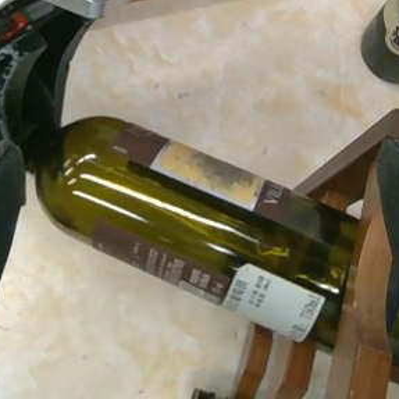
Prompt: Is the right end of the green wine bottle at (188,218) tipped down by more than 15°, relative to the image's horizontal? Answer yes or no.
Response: yes

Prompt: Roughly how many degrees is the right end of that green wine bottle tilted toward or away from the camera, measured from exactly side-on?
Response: 6° toward

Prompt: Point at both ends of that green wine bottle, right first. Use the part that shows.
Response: (350,296) and (32,142)

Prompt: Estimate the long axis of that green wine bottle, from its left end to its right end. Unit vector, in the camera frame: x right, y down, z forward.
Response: (0.90, 0.42, -0.10)

